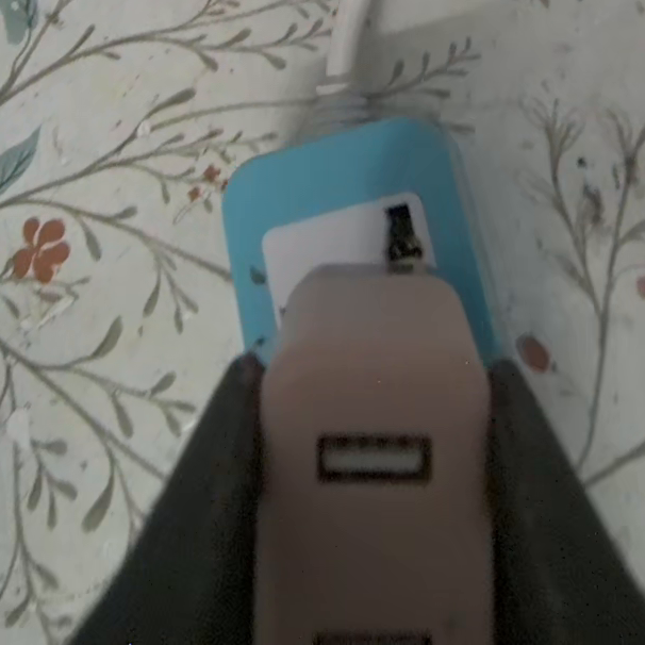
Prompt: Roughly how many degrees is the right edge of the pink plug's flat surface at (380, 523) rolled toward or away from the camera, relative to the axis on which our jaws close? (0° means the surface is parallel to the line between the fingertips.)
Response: 0 deg.

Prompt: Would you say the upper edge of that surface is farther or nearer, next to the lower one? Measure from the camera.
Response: Nearer.

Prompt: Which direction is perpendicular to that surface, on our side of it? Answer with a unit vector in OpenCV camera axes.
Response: (-0.07, 0.21, -0.98)

